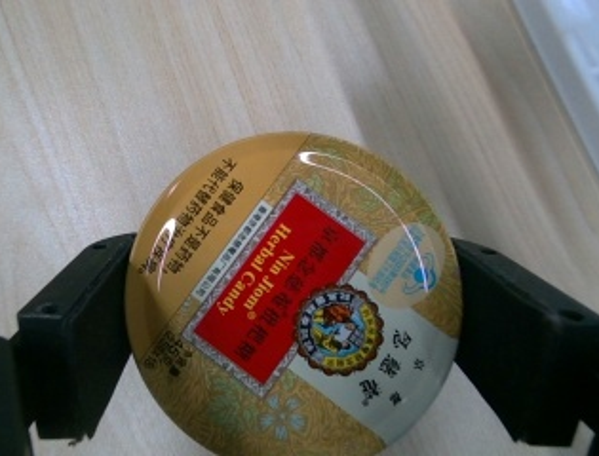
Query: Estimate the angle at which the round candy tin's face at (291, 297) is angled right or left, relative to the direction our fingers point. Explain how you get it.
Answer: Normal (right, down, forward): [0.13, -0.13, -0.98]
Fingers: [-0.13, -0.31, 0.94]
Result: Left by 1 deg
